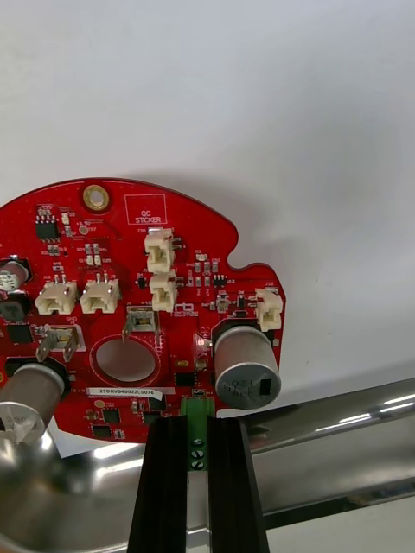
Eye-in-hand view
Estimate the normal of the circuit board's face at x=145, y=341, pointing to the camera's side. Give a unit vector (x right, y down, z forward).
x=0.06, y=0.41, z=-0.91
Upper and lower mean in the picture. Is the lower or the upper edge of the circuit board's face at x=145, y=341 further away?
the lower edge
